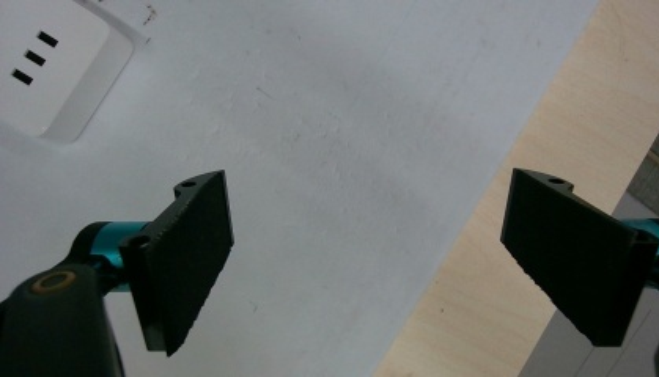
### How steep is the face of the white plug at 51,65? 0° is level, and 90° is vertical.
1°

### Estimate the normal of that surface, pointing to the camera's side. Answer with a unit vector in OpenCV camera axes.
[0.07, 0.01, -1.00]

